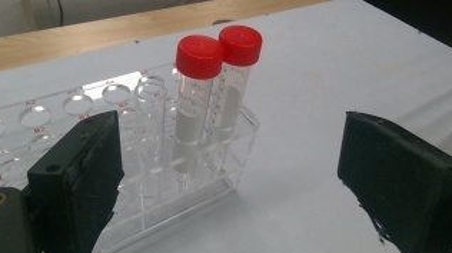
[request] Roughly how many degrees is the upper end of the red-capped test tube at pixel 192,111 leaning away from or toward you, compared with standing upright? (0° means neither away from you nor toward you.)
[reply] 1° away from me
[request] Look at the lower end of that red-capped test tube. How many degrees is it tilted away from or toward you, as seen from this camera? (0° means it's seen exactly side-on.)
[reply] 46° away from me
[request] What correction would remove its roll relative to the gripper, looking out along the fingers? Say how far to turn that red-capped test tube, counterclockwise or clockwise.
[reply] Turn it 7° counterclockwise
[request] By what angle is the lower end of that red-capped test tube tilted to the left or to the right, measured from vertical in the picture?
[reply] 8° to the left
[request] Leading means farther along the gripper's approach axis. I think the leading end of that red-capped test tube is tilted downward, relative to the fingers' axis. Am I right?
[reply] Yes
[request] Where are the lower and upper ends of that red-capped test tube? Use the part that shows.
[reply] 182,186 and 202,36
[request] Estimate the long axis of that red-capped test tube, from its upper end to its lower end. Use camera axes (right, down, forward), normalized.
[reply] (-0.17, 0.70, 0.70)
